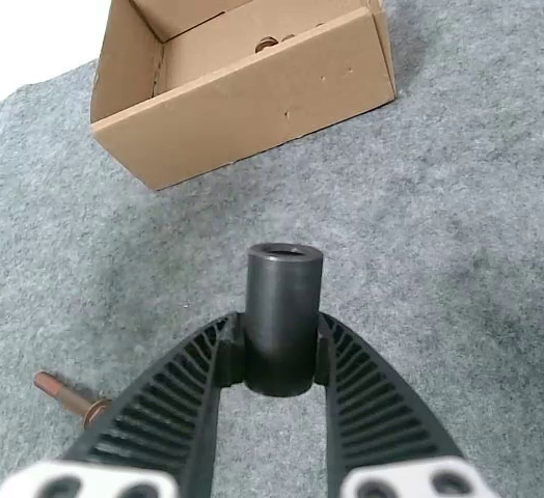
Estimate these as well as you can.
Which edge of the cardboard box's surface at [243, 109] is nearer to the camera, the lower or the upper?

Upper

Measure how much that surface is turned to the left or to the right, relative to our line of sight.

Right by 3°

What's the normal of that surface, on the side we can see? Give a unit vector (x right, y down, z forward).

[0.09, 0.85, -0.51]

